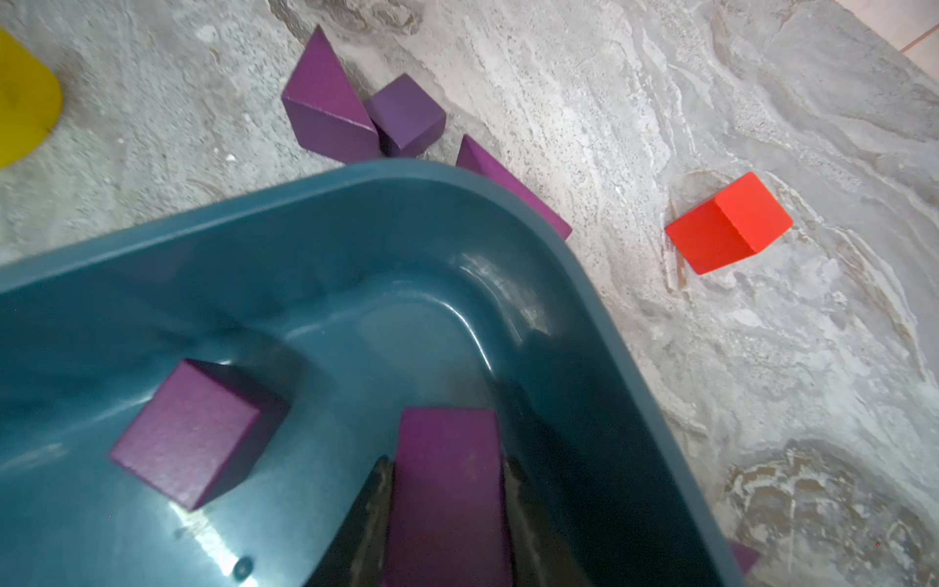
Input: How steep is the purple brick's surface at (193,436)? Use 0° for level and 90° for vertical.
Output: 1 degree
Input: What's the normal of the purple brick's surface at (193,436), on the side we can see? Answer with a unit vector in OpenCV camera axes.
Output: (0.20, -0.27, -0.94)
